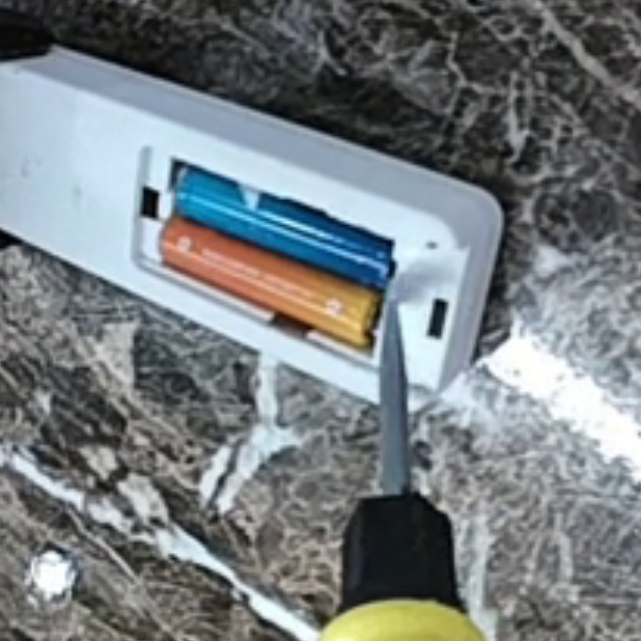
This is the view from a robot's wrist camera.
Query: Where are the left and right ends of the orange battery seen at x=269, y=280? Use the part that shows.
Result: x=159, y=237 and x=379, y=324
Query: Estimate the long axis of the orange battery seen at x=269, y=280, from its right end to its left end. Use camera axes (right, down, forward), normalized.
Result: [-0.86, -0.34, 0.39]
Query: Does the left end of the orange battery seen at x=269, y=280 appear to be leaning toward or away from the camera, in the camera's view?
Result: away
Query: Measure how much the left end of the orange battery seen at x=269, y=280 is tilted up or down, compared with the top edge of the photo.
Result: up by 22°
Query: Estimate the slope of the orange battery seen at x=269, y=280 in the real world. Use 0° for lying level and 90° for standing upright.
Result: 2°
